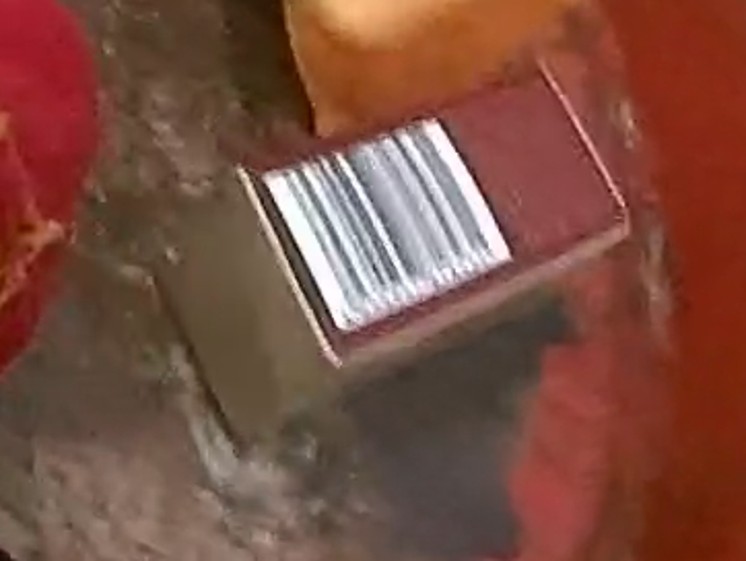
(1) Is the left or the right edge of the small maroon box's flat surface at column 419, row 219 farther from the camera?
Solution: Right.
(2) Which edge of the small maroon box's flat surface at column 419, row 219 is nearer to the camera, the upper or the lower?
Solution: Lower.
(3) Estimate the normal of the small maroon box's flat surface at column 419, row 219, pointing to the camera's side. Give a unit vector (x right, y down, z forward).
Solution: x=0.51, y=-0.39, z=-0.77
